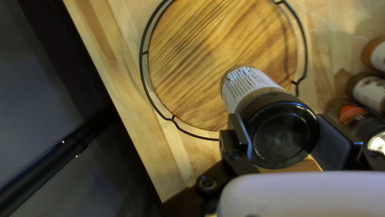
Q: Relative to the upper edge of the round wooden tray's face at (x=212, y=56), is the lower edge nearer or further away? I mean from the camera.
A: further away
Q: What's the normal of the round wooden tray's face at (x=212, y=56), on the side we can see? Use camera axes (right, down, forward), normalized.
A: [-0.10, 0.38, -0.92]
